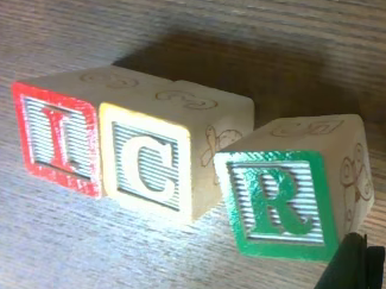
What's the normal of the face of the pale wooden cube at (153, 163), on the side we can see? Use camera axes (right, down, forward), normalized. (-0.63, 0.34, -0.70)
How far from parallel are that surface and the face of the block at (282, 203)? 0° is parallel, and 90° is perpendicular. 2 deg.
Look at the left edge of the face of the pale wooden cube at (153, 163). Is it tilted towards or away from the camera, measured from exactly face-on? Away.
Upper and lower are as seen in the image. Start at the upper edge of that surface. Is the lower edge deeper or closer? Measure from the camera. Deeper.
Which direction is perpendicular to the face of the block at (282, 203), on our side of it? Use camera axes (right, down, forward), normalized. (-0.60, 0.34, -0.73)
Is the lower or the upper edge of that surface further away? Lower.
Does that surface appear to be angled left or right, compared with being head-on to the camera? Left.
